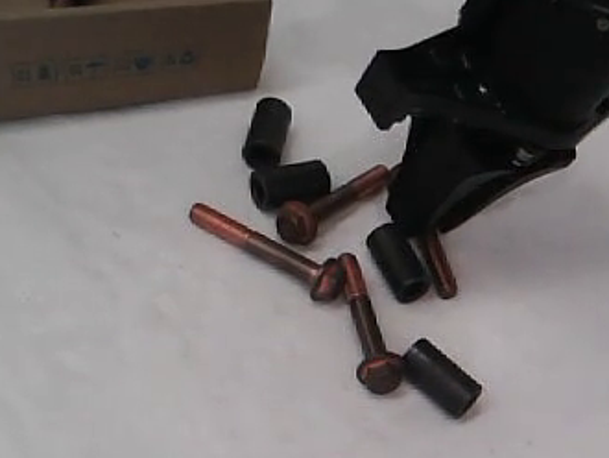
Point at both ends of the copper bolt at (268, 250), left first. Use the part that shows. (191, 208) and (342, 289)
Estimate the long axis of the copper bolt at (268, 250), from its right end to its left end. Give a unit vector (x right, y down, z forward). (-0.85, -0.44, 0.30)
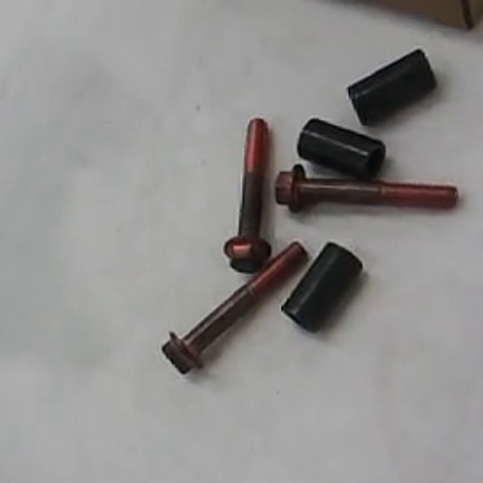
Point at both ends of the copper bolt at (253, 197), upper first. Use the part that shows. (260, 119) and (245, 272)
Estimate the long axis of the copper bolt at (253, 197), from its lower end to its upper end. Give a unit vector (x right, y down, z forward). (0.08, -0.84, 0.54)
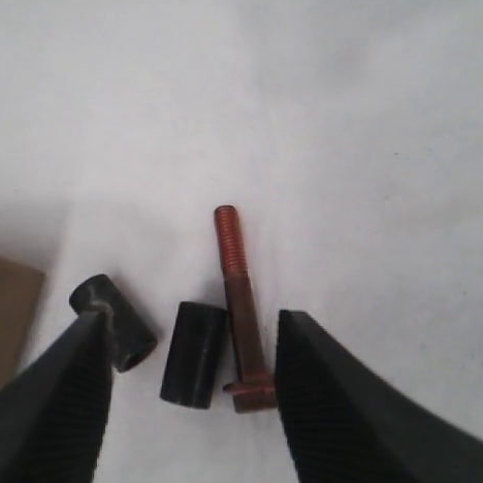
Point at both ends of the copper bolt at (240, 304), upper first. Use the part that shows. (224, 205) and (258, 411)
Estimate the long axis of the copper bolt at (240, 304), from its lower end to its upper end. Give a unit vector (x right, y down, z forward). (-0.16, -0.92, 0.36)
